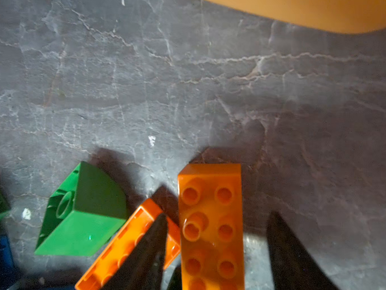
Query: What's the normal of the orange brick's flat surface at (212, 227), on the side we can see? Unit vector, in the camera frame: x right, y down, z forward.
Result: x=-0.21, y=0.15, z=-0.97
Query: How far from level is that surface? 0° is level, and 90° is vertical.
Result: 2 degrees
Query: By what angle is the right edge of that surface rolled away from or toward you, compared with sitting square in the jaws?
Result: toward me by 6 degrees
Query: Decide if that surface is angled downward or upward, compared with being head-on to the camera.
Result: downward
